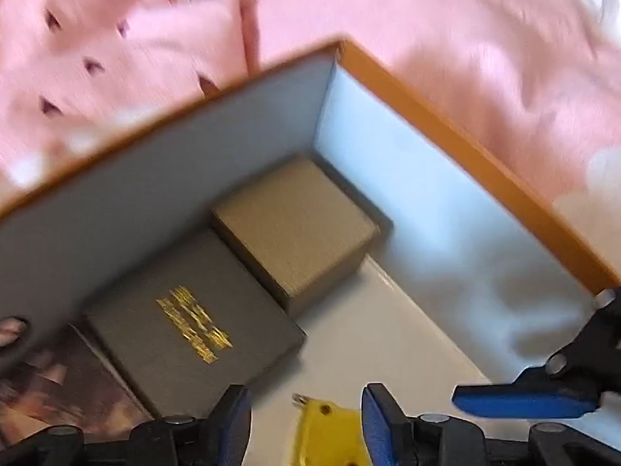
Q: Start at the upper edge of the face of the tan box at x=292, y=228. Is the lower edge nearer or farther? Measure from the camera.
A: Nearer.
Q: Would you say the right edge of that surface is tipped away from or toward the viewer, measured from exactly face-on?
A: Away.
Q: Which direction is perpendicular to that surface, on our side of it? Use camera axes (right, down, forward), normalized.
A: [0.20, -0.50, -0.84]
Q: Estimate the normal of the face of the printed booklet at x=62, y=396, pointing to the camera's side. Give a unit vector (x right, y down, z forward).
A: [0.20, -0.52, -0.83]
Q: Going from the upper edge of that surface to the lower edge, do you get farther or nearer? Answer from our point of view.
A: Nearer.
